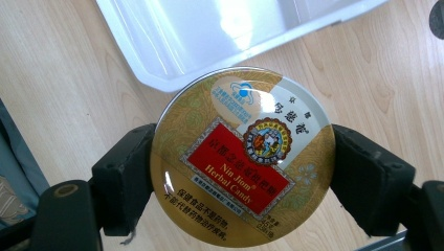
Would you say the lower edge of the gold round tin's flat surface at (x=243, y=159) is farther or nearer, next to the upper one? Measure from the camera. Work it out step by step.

Normal (right, down, forward): [0.06, 0.16, -0.99]
Result: Farther.

